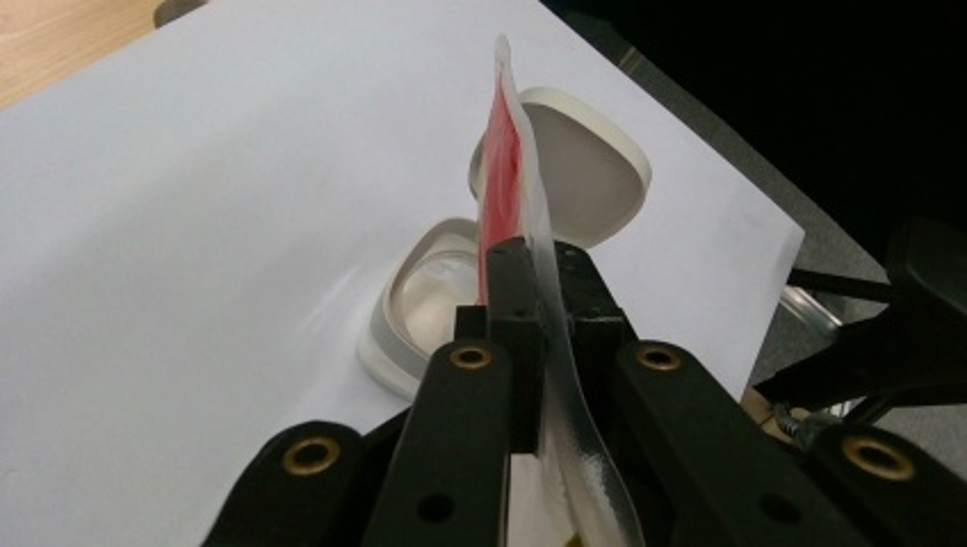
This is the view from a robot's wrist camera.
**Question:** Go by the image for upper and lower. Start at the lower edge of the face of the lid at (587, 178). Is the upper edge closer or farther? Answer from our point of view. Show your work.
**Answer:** Normal (right, down, forward): (-0.50, 0.71, -0.49)
Result: Closer.

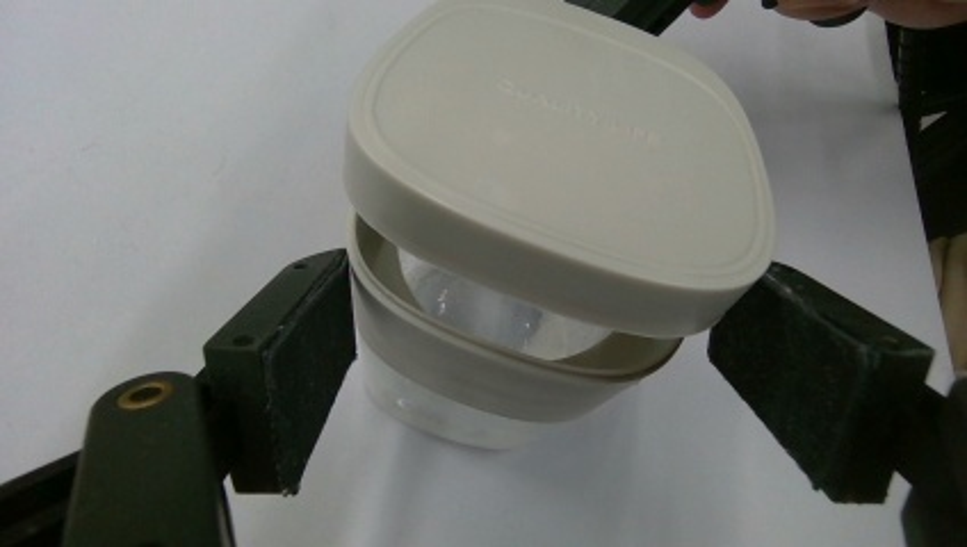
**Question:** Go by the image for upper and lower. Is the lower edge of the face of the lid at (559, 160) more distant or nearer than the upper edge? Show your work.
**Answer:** Normal (right, down, forward): (0.20, -0.53, -0.82)
Result: Nearer.

